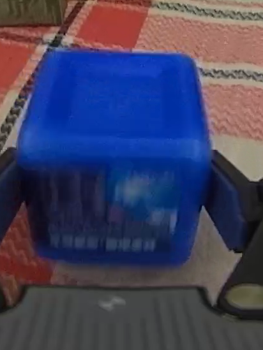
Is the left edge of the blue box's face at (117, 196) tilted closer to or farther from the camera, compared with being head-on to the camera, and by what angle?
4° farther
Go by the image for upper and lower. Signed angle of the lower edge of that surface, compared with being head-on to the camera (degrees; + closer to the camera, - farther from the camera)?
-43
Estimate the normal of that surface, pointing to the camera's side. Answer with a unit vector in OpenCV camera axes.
x=-0.02, y=0.65, z=-0.76
